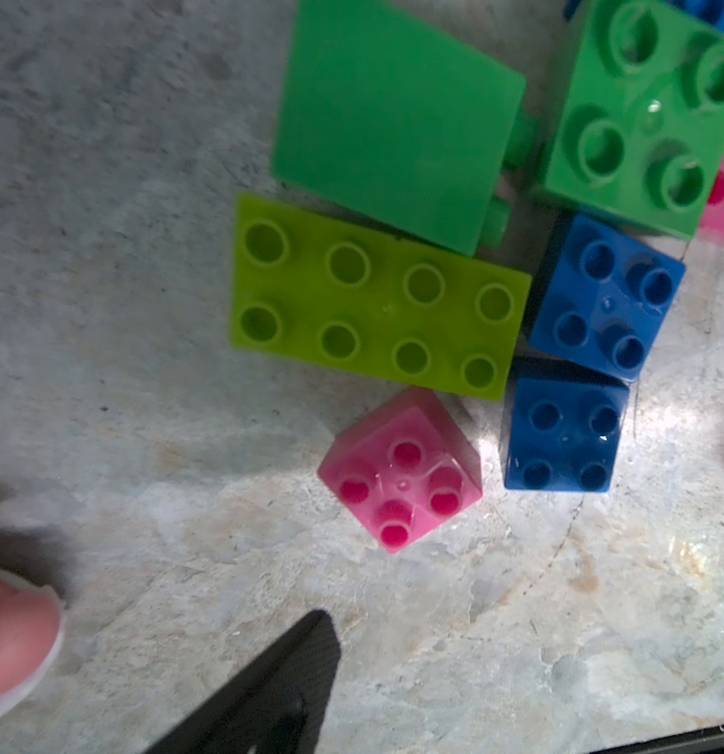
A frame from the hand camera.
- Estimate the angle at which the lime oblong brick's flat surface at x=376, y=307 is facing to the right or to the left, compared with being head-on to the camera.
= Left by 11°
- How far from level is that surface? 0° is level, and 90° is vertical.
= 1°
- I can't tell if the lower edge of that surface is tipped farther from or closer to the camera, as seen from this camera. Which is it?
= Farther
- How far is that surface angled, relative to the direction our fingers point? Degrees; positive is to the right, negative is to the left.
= 9
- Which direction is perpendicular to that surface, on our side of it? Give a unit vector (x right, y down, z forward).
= (-0.20, 0.32, -0.93)
